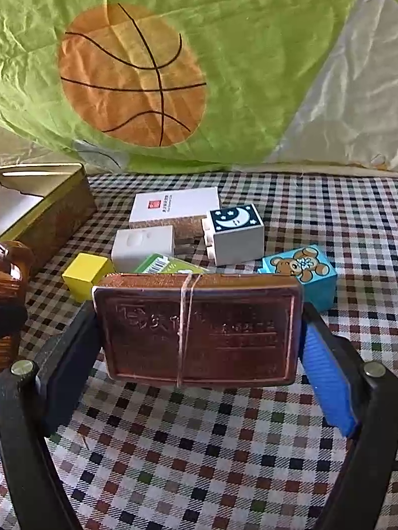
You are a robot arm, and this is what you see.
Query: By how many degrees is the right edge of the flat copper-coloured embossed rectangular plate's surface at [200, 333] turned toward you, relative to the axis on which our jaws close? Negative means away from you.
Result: 6
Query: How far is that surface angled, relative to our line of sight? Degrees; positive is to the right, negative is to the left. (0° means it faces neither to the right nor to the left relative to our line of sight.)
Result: -6
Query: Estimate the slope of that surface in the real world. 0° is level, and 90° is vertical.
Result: 60 degrees.
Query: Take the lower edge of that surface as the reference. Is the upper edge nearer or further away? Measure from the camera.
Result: Nearer.
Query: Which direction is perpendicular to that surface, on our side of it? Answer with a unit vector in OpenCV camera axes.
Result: (-0.10, 0.23, -0.97)
